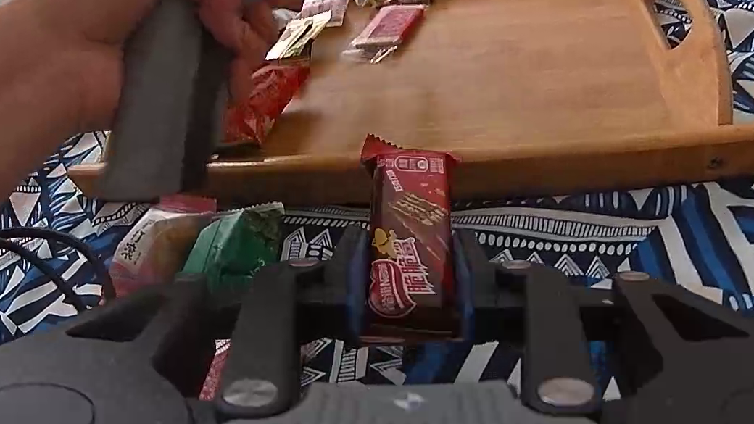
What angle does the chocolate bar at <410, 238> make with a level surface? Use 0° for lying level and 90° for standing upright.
1°.
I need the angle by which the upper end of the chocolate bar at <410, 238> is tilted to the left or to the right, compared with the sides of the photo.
To the left by 1°.
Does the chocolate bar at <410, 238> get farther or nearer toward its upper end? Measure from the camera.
Farther.
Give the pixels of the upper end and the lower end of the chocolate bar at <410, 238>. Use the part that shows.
<409, 135> and <411, 340>
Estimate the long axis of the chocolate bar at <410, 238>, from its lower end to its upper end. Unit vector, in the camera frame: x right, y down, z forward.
x=0.04, y=-0.68, z=0.73
